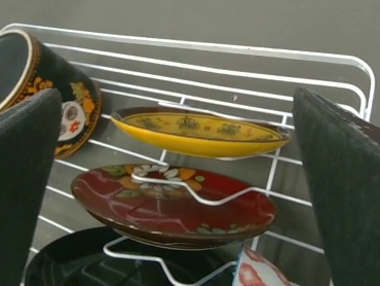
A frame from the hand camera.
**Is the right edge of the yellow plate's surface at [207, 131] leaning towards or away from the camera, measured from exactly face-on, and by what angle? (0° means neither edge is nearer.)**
1° away.

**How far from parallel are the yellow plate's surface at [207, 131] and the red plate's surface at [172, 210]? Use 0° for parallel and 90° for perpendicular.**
12°.

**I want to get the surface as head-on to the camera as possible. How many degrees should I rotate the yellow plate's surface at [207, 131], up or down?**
Turn it 70° down.

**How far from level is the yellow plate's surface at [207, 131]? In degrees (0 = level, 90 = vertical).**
52°.

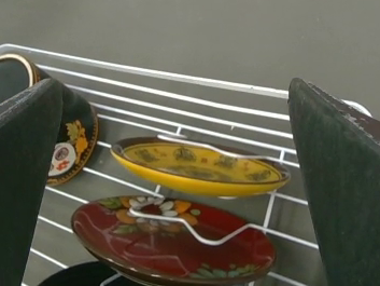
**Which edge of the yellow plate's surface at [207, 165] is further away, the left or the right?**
Right.

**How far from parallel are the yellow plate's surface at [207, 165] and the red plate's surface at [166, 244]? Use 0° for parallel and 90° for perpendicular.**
9°.

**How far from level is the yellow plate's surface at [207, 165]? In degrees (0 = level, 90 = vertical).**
55°.

